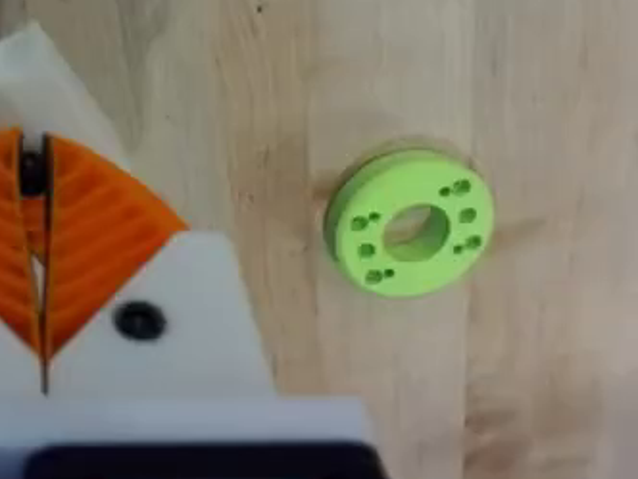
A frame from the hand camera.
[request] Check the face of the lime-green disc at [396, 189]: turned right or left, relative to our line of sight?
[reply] right
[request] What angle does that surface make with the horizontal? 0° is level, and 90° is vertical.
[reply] 1°
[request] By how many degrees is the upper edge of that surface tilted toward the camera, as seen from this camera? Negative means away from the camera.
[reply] 28
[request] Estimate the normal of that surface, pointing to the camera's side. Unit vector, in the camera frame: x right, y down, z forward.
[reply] (0.36, 0.49, -0.80)
